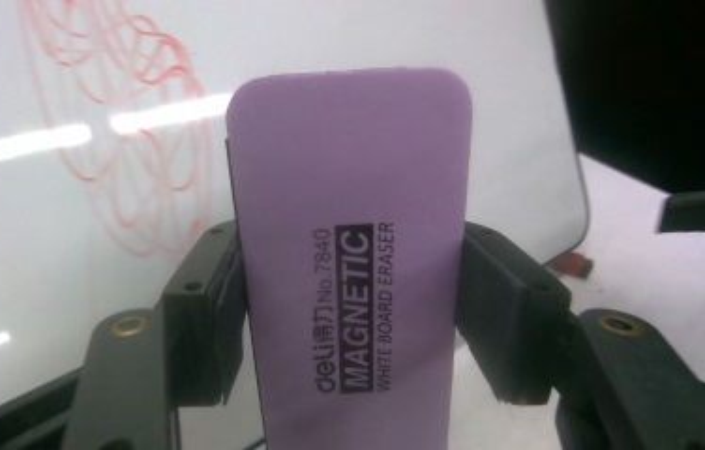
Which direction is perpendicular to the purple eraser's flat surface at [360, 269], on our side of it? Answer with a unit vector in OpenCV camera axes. (0.12, 0.23, -0.96)
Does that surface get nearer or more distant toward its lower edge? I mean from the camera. more distant
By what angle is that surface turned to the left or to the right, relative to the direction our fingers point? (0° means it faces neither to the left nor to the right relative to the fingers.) 1 degree right
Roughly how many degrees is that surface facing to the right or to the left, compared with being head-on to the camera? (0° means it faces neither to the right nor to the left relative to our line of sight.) 8 degrees right
